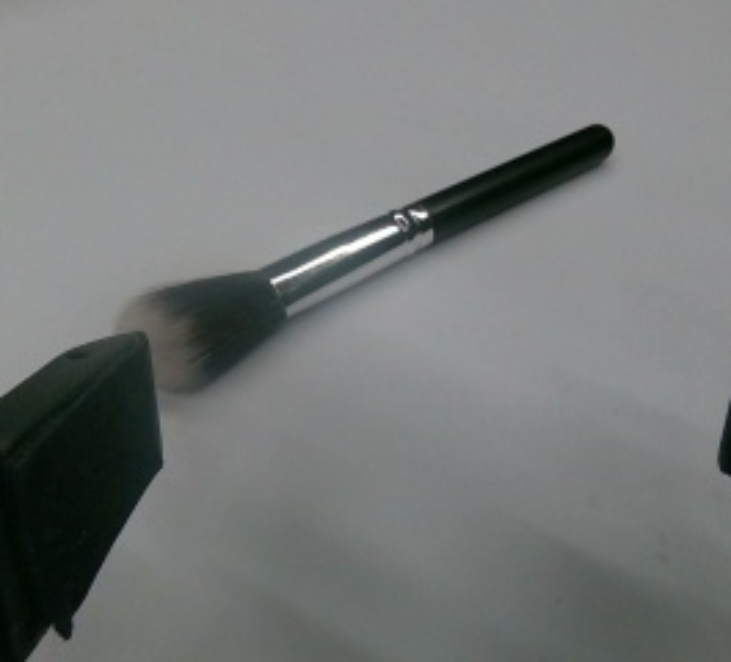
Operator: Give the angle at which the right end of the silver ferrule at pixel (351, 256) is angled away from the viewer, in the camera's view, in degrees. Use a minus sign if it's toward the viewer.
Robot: 25
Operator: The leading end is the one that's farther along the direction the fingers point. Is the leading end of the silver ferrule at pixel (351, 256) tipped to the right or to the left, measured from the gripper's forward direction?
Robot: To the right
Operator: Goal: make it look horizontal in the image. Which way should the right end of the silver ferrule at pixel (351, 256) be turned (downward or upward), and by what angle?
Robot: Turn it downward by 25°
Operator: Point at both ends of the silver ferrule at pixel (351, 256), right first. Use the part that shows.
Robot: (430, 219) and (274, 292)
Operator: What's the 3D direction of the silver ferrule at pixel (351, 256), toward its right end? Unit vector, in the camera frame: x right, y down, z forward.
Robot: [0.82, -0.44, 0.38]
